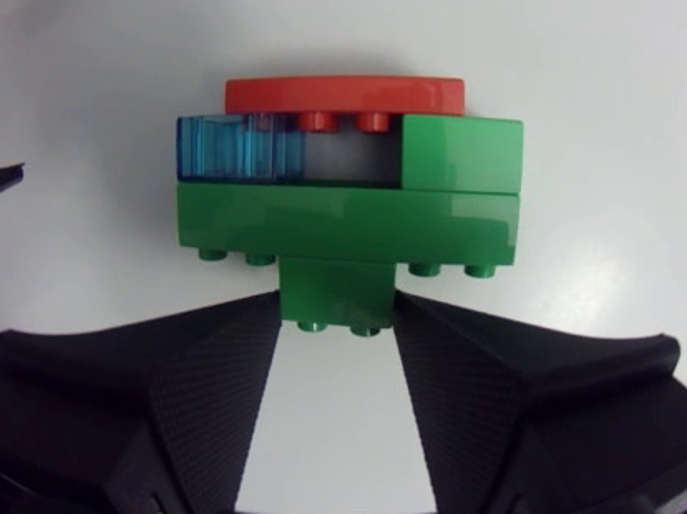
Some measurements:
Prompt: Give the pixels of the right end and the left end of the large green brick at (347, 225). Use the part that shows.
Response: (518, 229) and (176, 217)

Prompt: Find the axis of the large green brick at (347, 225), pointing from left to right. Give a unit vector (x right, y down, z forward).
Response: (0.99, 0.04, -0.10)

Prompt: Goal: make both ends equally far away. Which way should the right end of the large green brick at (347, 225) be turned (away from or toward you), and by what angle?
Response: Turn it away from me by 7 degrees.

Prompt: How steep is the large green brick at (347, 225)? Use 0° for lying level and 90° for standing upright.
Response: 2 degrees.

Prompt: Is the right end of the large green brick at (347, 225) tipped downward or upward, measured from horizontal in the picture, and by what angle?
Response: Downward by 2 degrees.

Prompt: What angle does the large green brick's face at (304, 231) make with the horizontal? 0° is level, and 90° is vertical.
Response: 2 degrees.

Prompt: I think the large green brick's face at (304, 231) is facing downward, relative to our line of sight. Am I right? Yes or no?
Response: Yes.

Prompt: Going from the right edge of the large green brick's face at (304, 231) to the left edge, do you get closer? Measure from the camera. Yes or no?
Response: No.

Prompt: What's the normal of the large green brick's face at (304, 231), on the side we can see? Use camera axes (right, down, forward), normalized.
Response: (-0.12, 0.30, -0.95)

